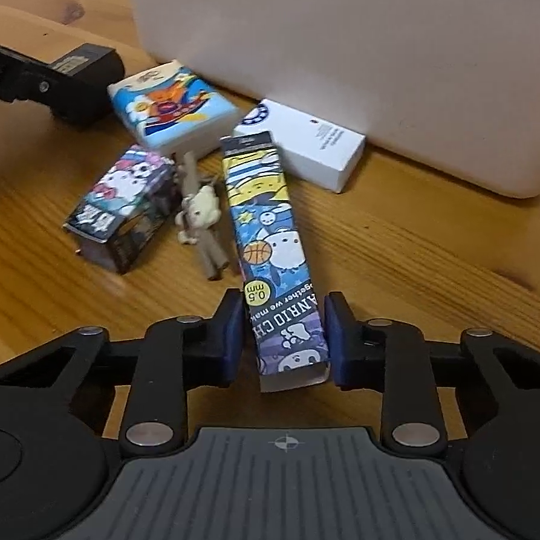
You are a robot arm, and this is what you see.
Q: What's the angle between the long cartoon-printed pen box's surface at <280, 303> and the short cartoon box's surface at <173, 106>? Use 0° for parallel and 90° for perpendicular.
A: 8°.
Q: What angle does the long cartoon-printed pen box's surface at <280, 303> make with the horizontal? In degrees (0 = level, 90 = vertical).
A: 7°.
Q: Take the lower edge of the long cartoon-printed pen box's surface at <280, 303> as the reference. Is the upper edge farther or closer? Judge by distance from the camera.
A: Farther.
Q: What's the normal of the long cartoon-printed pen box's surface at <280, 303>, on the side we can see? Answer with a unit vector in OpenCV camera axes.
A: (-0.10, -0.54, -0.84)
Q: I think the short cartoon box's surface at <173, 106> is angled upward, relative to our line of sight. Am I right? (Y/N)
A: Y
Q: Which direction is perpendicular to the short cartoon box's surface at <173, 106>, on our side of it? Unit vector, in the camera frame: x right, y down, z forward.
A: (0.04, -0.52, -0.85)
